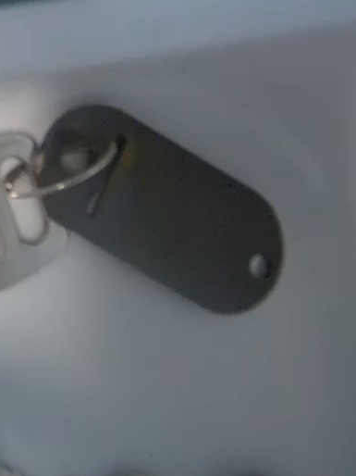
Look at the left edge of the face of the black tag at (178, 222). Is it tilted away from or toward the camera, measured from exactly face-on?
Toward
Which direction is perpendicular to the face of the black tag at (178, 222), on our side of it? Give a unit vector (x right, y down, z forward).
x=0.61, y=0.12, z=-0.78
